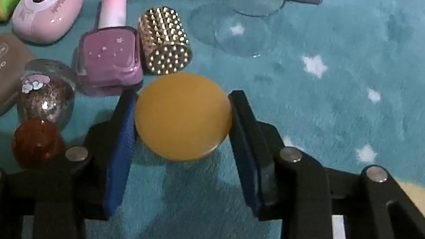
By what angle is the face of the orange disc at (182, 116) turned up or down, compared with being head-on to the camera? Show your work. Normal (right, down, forward): [0.17, -0.29, -0.94]
Result: up by 17 deg
